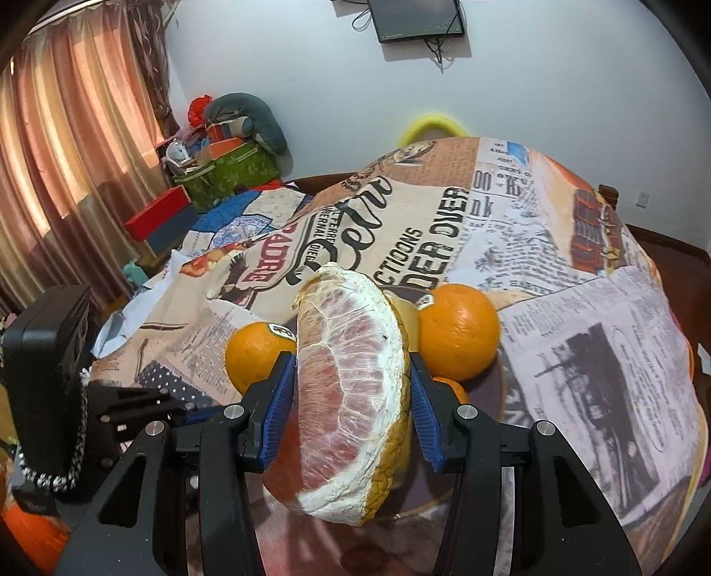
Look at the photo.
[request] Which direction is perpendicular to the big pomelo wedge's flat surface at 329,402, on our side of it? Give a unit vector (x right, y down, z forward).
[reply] (-0.36, -0.52, -0.77)
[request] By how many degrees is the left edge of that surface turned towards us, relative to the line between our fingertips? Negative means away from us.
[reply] -23
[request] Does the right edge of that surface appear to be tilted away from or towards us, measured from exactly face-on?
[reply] towards
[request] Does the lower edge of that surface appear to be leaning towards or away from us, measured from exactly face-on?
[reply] towards
